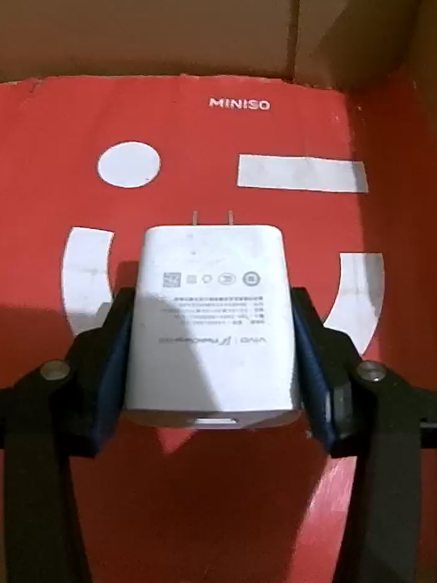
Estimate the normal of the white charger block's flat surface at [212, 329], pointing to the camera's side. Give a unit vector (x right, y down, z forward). (-0.02, -0.49, -0.87)
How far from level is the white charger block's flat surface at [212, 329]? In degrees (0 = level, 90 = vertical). 5°
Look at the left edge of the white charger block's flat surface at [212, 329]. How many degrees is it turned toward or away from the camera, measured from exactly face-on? 2° away from the camera
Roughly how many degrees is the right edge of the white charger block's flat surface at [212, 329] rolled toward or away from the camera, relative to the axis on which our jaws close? 2° toward the camera
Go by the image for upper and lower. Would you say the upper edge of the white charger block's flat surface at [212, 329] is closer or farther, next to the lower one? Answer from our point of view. farther
